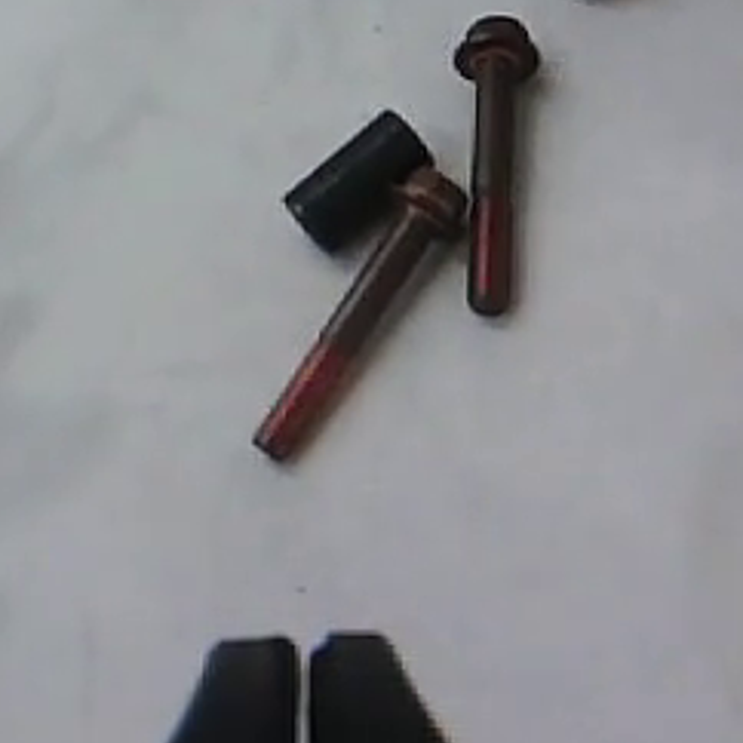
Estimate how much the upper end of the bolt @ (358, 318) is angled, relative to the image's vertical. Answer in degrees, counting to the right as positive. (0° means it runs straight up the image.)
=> 32
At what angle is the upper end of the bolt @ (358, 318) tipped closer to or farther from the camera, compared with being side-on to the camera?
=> Farther from the camera by 8°.
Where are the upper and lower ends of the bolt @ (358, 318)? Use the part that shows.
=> (447, 177) and (270, 458)
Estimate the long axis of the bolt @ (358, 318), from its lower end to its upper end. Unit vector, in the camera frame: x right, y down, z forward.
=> x=0.53, y=-0.84, z=0.11
